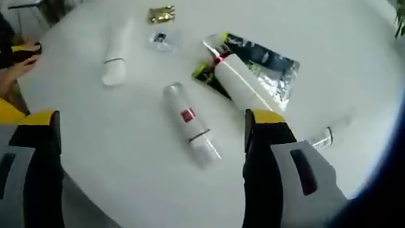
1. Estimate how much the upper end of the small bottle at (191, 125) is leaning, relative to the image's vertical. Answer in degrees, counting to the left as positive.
29
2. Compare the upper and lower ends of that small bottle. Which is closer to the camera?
lower
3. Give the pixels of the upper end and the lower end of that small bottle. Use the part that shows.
(169, 85) and (212, 163)
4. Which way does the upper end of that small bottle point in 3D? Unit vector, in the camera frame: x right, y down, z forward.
[-0.51, -0.83, 0.24]
